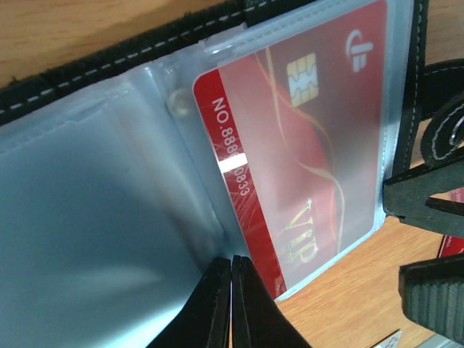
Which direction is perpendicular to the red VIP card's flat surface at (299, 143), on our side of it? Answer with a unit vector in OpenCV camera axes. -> [0.45, 0.43, -0.78]
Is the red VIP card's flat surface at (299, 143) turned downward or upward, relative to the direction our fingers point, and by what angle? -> Down by 2 degrees
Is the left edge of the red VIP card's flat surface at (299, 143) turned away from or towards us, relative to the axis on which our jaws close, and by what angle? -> Towards by 27 degrees
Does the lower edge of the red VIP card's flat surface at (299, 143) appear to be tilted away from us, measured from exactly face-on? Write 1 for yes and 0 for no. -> 1
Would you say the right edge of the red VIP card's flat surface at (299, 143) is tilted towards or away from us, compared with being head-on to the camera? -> Away
